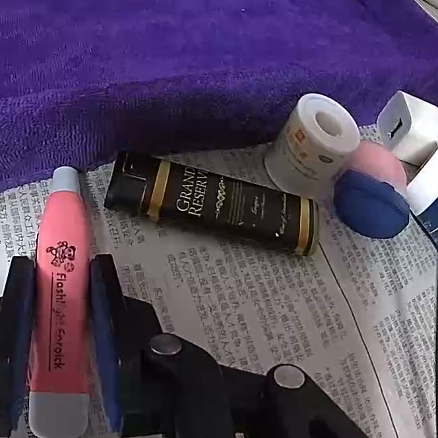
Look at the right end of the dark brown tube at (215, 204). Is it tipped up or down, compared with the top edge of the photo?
Down
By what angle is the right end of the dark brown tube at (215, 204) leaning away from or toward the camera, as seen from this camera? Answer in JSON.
{"direction": "away", "degrees": 13}
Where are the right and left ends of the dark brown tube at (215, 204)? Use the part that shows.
(320, 230) and (110, 177)
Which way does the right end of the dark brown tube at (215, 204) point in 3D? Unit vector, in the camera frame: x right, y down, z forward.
x=0.95, y=0.24, z=0.22
